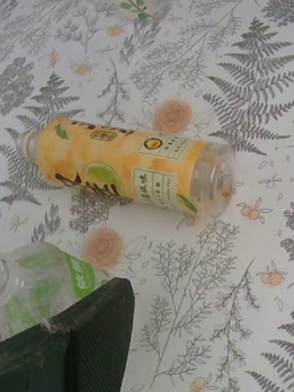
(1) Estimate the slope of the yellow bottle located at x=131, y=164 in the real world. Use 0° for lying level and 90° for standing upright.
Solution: 1 degree.
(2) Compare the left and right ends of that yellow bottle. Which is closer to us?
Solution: Right.
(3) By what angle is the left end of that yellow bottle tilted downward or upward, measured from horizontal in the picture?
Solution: 10 degrees up.
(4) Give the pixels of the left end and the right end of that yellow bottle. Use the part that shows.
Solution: x=17, y=144 and x=235, y=183
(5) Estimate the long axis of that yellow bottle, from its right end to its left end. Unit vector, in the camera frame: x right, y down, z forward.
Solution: x=-0.88, y=-0.17, z=0.45
